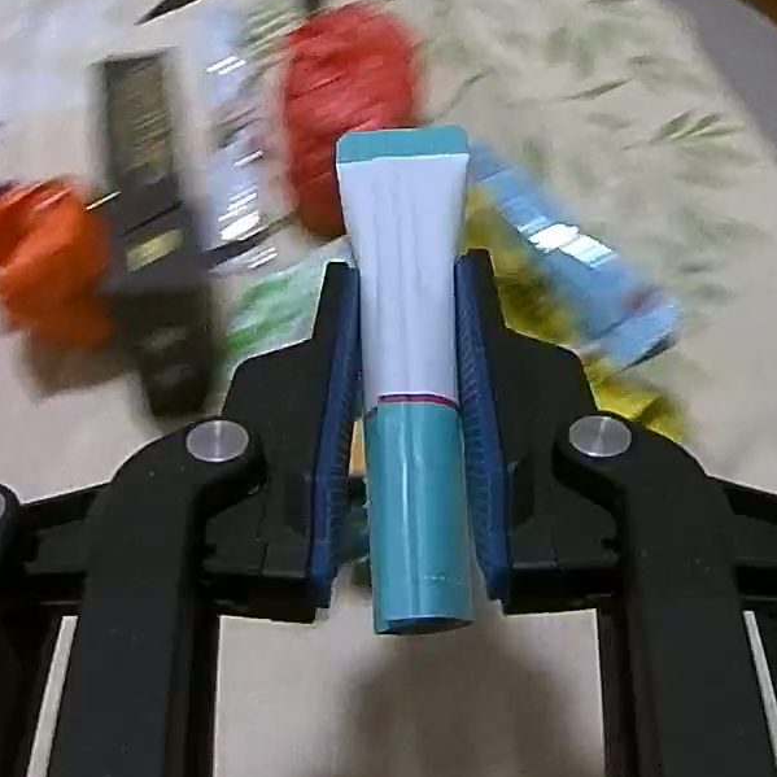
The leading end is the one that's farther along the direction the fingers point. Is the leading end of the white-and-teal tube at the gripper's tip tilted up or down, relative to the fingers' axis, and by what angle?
27 degrees up
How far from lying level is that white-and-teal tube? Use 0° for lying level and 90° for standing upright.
4 degrees
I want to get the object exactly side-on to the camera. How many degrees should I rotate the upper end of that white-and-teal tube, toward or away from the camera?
turn it 30 degrees toward the camera
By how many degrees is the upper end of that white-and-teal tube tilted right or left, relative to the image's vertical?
4 degrees left
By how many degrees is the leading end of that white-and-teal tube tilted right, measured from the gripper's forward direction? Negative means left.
-3
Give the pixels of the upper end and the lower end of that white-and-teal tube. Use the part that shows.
<395, 129> and <427, 631>
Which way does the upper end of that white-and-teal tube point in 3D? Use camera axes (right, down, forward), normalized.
(-0.04, -0.89, 0.44)
